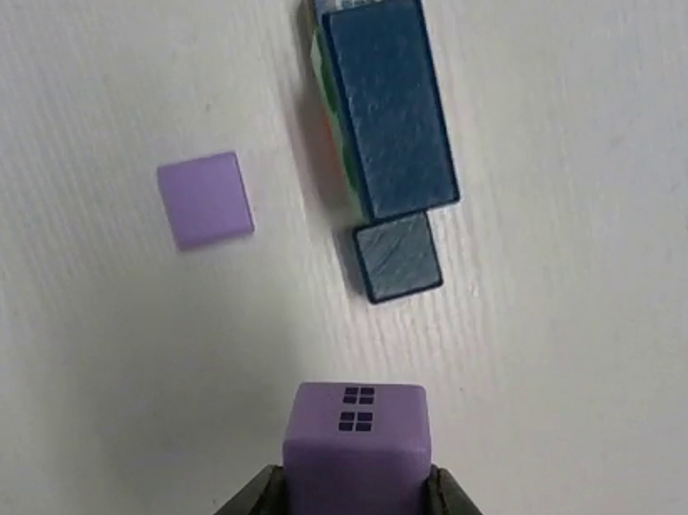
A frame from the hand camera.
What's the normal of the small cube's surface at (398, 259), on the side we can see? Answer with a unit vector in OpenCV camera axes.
(0.06, 0.04, -1.00)
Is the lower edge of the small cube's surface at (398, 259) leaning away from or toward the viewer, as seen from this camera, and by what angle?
2 deg away
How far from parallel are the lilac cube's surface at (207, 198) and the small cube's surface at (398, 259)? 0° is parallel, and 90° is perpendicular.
1 deg
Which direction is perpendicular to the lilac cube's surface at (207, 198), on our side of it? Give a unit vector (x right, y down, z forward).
(0.07, 0.03, -1.00)
